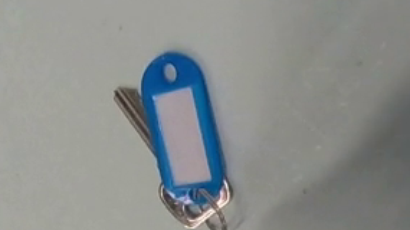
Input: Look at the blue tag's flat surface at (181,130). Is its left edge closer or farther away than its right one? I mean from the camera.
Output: Farther away.
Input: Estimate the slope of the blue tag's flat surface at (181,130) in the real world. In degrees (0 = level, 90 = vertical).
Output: 6°.
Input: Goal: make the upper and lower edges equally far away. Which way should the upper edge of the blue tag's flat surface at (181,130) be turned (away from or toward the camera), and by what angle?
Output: Turn it away from the camera by 6°.
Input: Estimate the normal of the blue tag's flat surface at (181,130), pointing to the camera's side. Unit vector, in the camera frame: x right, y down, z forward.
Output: [-0.41, 0.07, -0.91]
